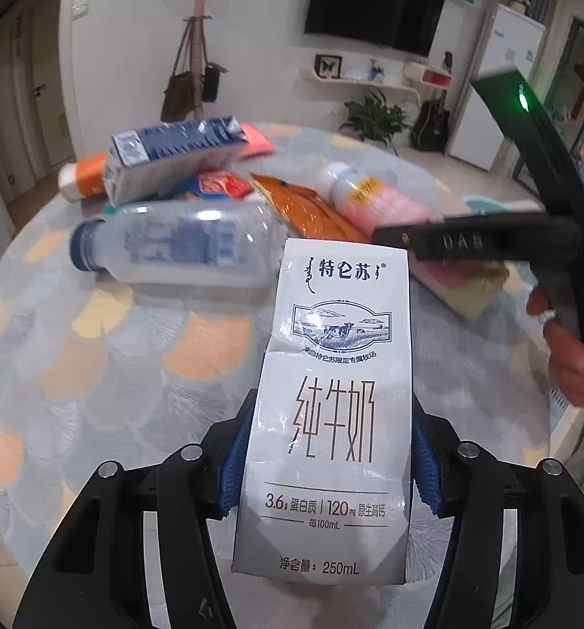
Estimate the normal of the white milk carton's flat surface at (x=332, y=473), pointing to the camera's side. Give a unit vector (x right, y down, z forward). x=-0.06, y=-0.55, z=-0.83
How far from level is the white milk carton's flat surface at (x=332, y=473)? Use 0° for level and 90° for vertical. 5°
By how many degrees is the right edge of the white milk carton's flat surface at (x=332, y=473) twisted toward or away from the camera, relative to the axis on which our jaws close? 2° away
